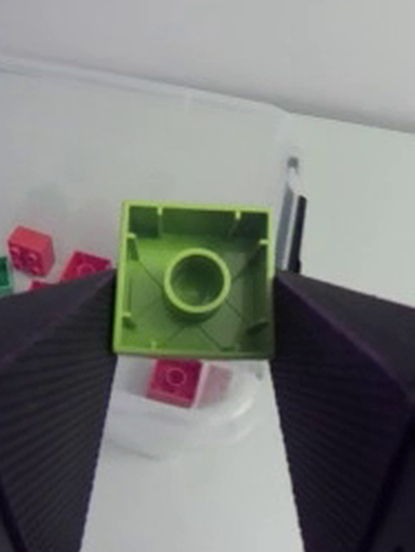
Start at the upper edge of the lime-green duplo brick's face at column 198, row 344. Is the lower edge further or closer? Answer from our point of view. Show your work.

Normal (right, down, forward): x=0.07, y=-0.29, z=-0.96
Result: Closer.

